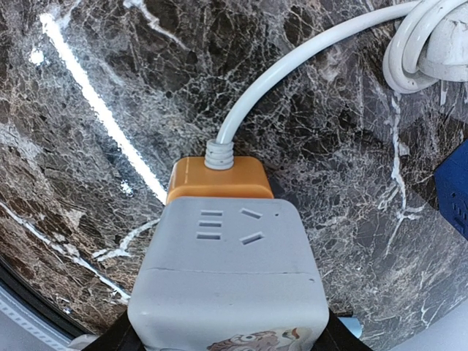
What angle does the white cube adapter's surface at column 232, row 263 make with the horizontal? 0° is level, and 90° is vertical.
88°
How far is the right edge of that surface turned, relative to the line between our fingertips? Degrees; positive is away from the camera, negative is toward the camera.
1
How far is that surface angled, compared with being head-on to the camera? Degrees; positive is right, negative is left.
2
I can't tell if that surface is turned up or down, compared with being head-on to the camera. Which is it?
up
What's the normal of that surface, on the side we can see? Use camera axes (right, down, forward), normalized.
x=0.02, y=-0.87, z=-0.49
